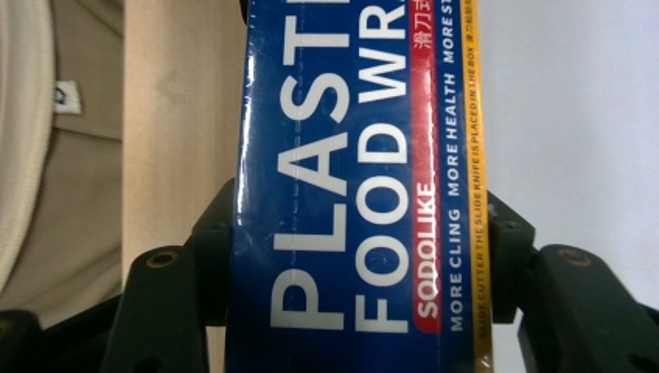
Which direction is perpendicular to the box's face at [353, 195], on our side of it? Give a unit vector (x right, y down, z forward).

x=-0.04, y=-0.14, z=-0.99

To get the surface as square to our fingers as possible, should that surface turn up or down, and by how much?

Turn it 25 degrees down

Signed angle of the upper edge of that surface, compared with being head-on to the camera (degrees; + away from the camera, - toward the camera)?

7

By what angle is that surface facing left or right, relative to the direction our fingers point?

3 degrees left

